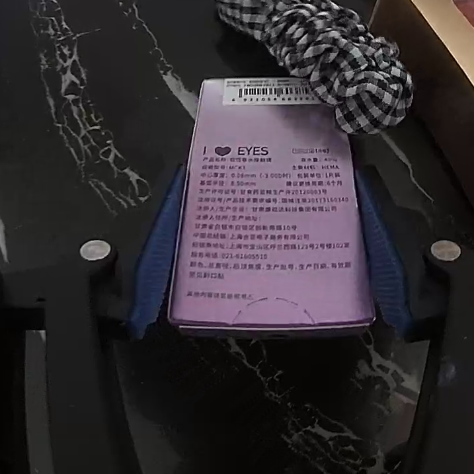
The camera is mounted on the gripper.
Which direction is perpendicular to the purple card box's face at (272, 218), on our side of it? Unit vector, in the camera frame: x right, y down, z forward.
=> [-0.06, -0.40, -0.91]
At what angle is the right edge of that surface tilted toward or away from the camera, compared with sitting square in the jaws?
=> 1° toward.
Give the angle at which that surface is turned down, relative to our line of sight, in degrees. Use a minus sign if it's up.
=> -26
